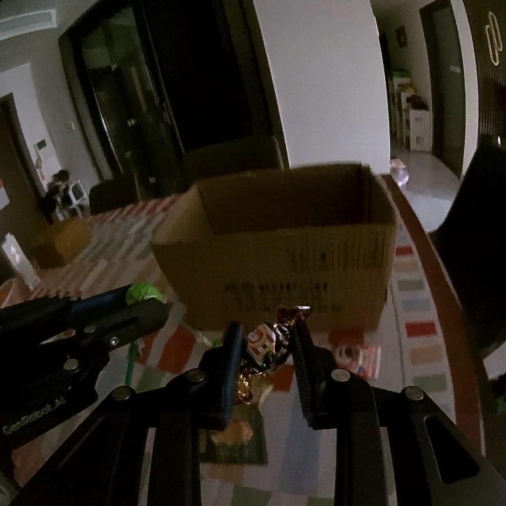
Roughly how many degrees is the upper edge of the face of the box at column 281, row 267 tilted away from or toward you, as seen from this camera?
44° toward me
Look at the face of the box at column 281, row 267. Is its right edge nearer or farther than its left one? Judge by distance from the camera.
nearer
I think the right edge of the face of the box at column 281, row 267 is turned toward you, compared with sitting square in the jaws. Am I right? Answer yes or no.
yes
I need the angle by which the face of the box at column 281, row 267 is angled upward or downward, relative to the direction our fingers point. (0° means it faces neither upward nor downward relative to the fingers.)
28° downward
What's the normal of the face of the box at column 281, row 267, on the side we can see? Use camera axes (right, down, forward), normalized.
[-0.19, 0.65, -0.73]
